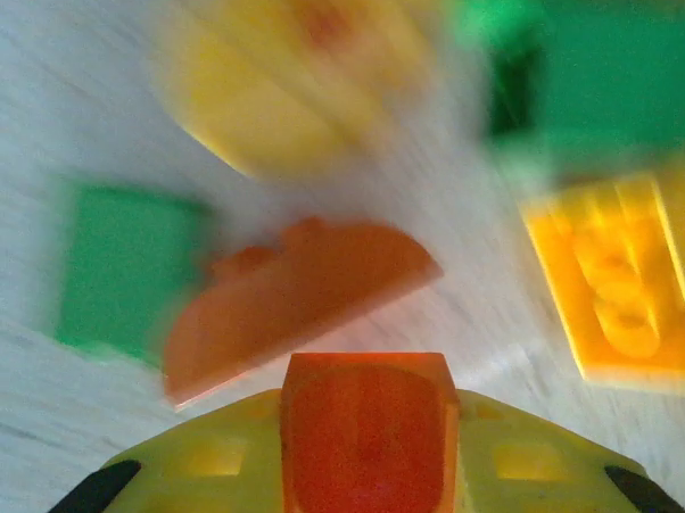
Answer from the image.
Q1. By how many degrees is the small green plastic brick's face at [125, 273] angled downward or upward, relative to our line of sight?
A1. 11 degrees down

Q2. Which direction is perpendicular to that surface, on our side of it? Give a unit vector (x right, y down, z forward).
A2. (0.01, 0.13, -0.99)

